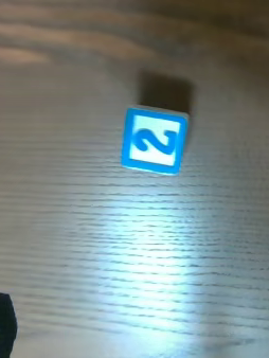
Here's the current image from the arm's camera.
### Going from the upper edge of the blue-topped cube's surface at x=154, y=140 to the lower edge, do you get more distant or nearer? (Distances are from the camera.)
more distant

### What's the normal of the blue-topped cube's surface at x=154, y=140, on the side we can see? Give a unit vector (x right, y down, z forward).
x=-0.14, y=0.26, z=-0.95

